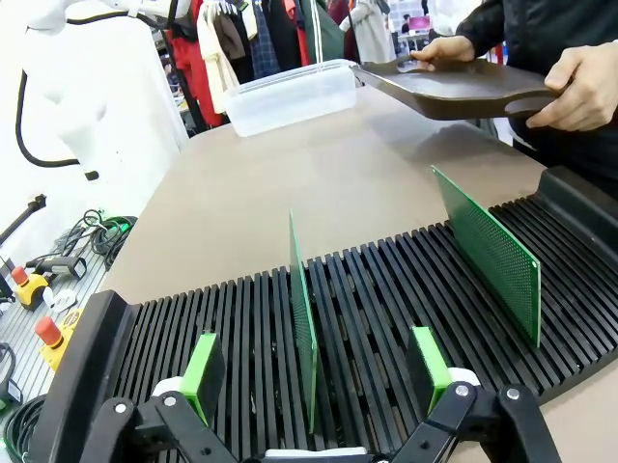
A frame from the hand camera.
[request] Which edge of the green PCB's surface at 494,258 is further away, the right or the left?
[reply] The left edge
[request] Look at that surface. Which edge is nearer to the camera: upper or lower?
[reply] The upper edge
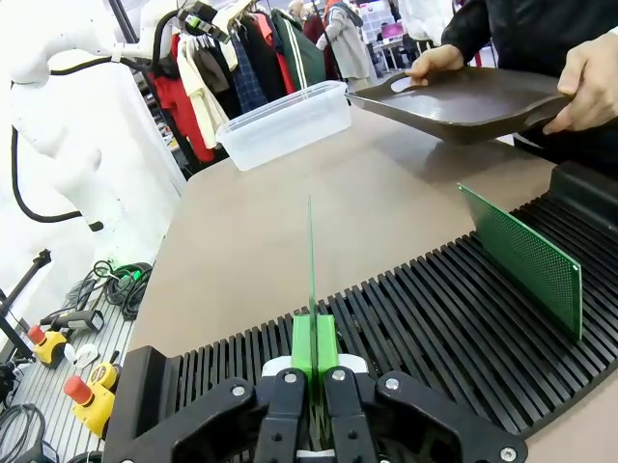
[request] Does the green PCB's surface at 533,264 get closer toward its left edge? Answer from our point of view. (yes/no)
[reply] No
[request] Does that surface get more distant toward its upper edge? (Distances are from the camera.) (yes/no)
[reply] No
